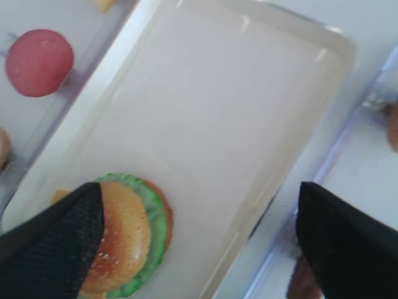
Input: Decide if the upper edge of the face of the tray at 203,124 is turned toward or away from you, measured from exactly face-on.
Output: away
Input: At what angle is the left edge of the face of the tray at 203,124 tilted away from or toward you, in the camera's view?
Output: away by 14°
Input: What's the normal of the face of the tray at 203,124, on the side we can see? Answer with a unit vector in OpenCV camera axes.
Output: (-0.25, -0.15, -0.96)
